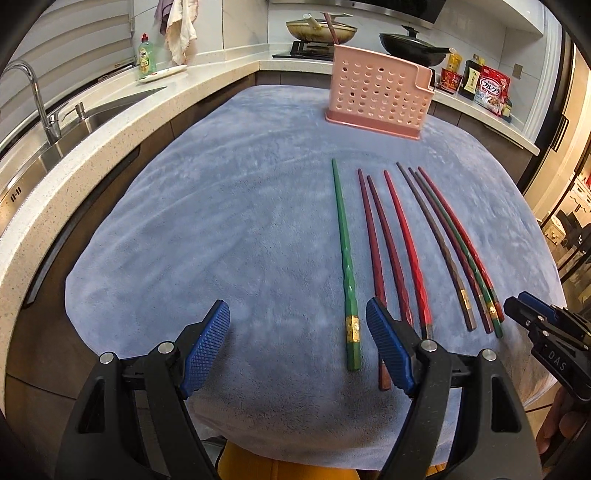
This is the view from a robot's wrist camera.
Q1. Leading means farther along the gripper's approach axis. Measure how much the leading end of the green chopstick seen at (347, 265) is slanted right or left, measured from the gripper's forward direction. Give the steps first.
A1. Ends: upper (333, 158); lower (354, 371)
Axis, lower to upper (right, down, forward): (0.04, -0.78, 0.62)
Fingers: (-0.01, -0.27, 0.96)
Result: Right by 3 degrees

